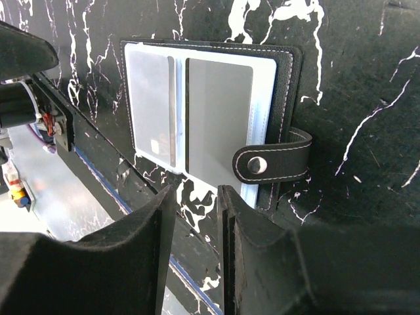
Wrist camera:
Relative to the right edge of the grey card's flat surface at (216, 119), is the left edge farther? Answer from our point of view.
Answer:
Yes.
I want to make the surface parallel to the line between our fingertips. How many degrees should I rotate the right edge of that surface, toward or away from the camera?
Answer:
Turn it 42° away from the camera.
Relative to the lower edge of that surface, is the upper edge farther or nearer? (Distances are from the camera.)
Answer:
Nearer.
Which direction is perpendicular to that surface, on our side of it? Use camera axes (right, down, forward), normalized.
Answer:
x=-0.65, y=0.31, z=-0.69
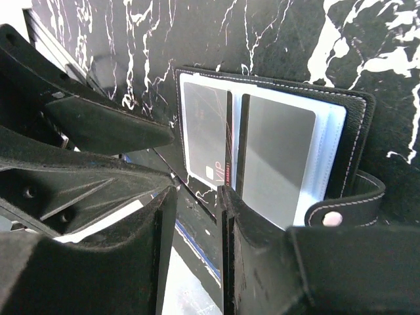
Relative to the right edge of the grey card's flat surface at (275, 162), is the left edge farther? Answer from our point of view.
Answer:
Yes.
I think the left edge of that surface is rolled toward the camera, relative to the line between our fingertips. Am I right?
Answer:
No.
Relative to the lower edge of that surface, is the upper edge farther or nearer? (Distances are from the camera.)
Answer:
Nearer.
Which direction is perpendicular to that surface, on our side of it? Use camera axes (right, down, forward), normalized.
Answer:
x=-0.73, y=0.31, z=-0.61
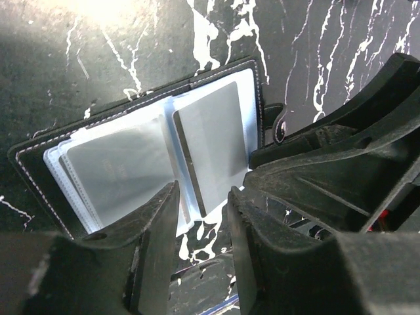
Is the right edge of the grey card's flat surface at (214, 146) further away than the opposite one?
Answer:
Yes.
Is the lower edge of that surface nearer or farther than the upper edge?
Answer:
Farther.
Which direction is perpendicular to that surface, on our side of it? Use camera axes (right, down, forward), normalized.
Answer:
x=0.58, y=0.34, z=-0.74
